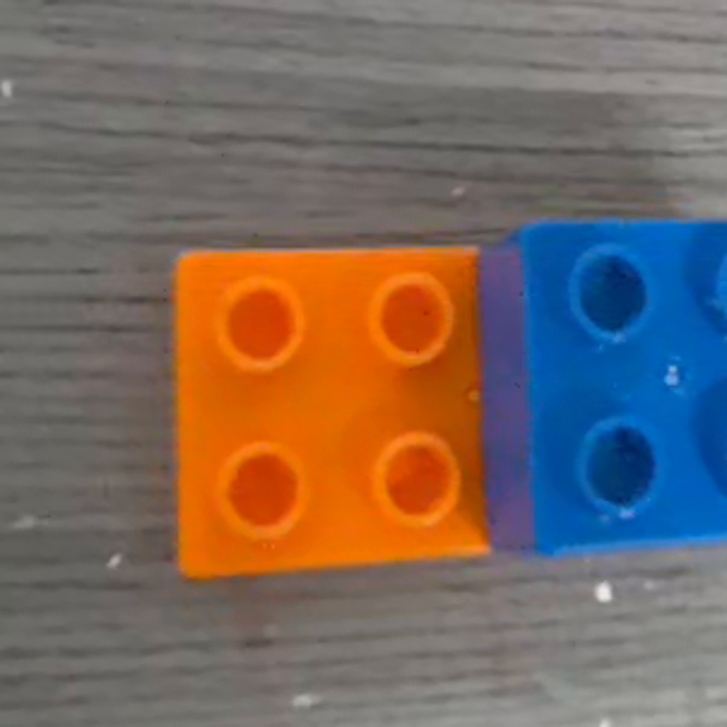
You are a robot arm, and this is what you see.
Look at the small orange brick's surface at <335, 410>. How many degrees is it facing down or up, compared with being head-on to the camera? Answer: Up by 1°.
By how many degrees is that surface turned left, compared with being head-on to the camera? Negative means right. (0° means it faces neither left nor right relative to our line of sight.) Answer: -11
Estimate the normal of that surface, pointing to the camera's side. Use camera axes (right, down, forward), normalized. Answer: [0.21, -0.04, -0.98]
